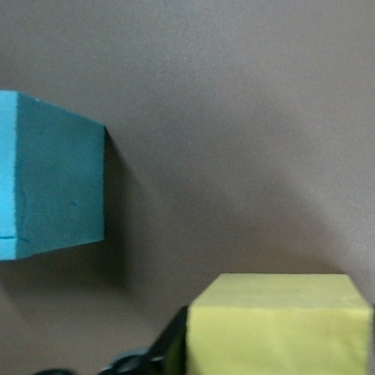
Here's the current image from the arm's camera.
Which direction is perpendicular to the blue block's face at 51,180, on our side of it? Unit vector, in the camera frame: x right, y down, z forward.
(0.96, -0.02, -0.29)
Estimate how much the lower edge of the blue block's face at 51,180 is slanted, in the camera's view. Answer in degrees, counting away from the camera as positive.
-2
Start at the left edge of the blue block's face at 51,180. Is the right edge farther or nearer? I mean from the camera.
Farther.
